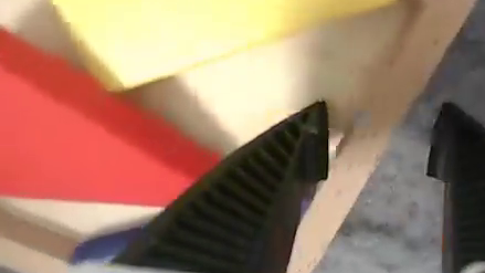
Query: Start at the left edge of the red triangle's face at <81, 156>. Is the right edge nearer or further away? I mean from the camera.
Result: nearer
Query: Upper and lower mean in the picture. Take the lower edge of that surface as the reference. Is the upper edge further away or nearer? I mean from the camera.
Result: nearer
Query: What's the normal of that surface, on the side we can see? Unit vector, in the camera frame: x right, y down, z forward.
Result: [-0.25, 0.56, -0.79]
